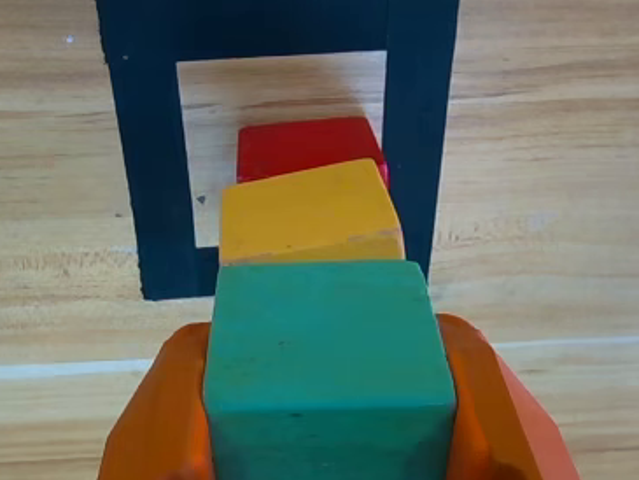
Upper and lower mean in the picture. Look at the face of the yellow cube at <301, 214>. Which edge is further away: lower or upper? The upper edge.
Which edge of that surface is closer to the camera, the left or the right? The right edge.
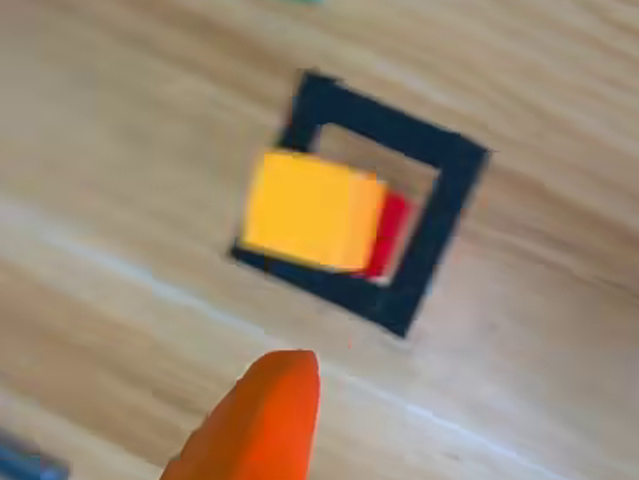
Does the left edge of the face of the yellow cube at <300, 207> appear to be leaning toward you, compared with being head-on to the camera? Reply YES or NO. NO
